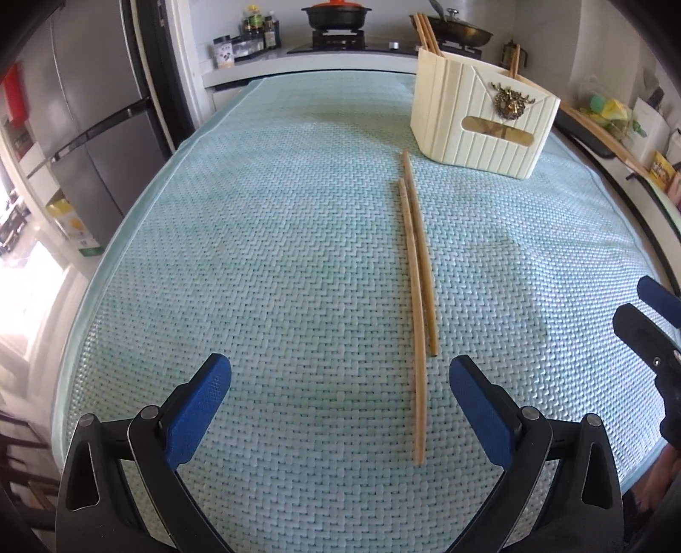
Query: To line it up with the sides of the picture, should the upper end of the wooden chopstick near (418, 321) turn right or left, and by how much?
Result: Turn it right by 4°
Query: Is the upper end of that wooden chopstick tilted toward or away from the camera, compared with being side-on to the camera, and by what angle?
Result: Away by 35°
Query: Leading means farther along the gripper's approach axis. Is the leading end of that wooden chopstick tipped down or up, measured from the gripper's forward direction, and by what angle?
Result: Up by 41°
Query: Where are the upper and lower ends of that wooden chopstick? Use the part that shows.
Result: (401, 177) and (419, 464)
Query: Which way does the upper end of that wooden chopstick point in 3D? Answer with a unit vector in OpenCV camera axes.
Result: x=0.08, y=-0.82, z=0.57
